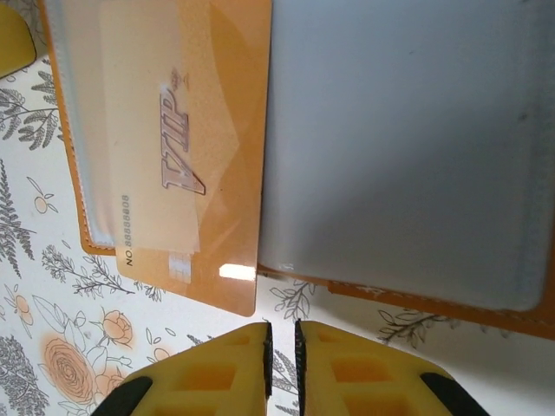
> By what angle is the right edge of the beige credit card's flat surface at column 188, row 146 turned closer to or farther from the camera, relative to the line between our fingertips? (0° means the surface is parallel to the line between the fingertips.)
closer to the camera by 23 deg
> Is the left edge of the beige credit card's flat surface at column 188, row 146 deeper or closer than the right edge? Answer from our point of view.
deeper
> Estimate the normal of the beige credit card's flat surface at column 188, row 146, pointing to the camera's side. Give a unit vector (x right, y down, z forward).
[-0.39, 0.21, -0.90]
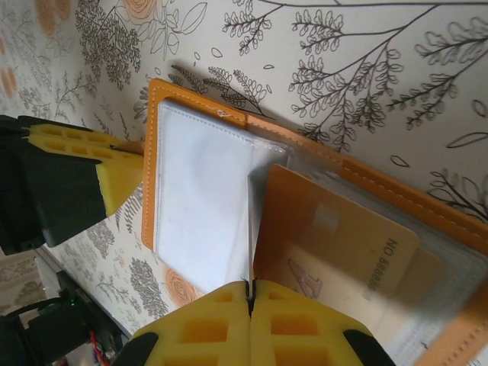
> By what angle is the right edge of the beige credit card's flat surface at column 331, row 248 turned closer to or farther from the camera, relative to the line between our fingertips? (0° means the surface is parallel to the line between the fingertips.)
closer to the camera by 38 deg
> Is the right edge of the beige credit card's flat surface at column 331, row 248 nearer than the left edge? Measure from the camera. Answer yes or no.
yes
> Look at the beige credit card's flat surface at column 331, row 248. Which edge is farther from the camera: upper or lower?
the lower edge
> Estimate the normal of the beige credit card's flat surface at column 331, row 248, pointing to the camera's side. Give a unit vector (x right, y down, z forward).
[-0.62, 0.25, -0.75]
